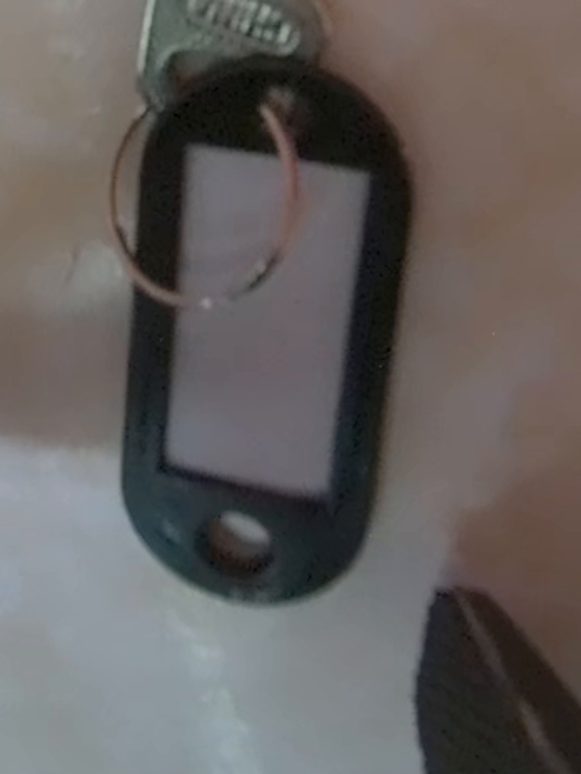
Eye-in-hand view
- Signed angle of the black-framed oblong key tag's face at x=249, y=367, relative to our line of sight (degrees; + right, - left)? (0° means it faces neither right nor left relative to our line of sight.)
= -12
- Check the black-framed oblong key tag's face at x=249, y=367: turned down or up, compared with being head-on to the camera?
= down
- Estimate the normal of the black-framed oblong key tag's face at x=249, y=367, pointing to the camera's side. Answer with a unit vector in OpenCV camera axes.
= (-0.14, 0.53, -0.83)
